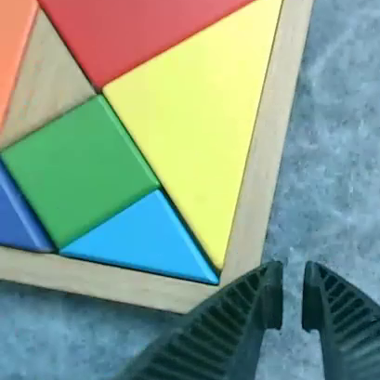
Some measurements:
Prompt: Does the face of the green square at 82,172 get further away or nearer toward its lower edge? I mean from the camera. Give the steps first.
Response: Normal (right, down, forward): (-0.20, -0.15, -0.97)
Result: Nearer

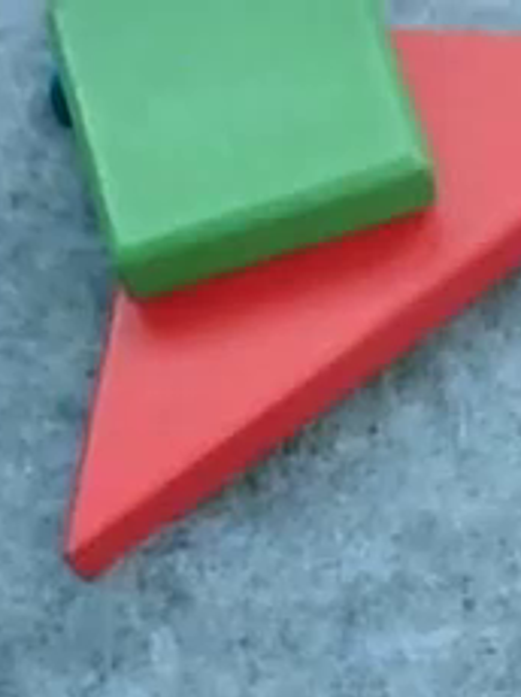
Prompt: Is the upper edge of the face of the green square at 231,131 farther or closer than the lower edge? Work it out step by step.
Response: Normal (right, down, forward): (-0.20, -0.47, -0.86)
Result: Farther

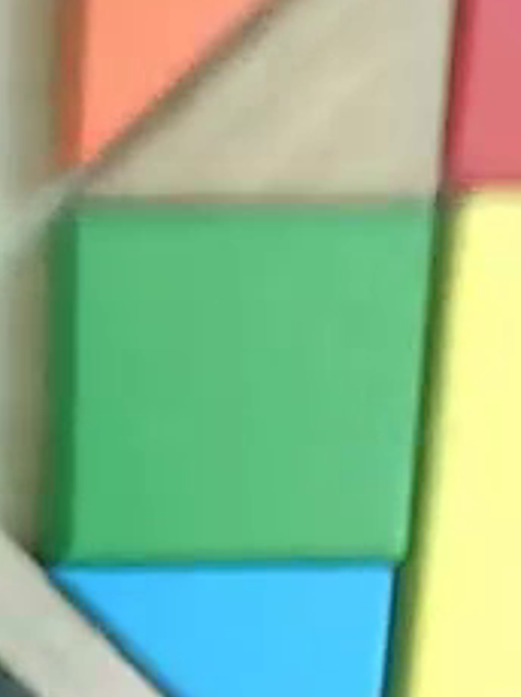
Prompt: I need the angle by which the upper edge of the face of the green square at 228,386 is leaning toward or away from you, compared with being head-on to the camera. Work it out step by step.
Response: Normal (right, down, forward): (0.35, -0.02, -0.94)
Result: 0°

